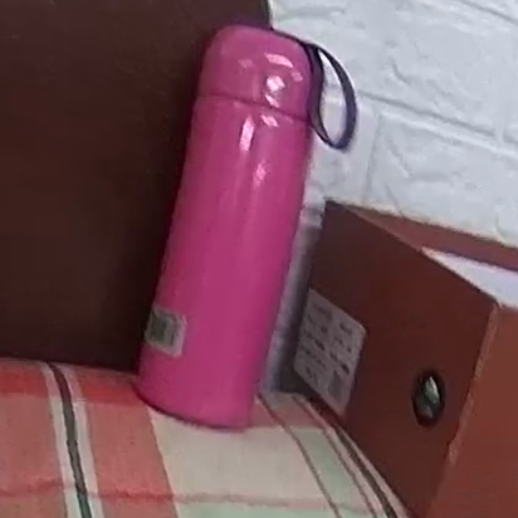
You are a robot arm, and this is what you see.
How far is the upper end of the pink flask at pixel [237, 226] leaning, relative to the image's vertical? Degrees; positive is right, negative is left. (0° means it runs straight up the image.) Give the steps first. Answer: Ends: upper [276, 31]; lower [186, 419]
Result: 13
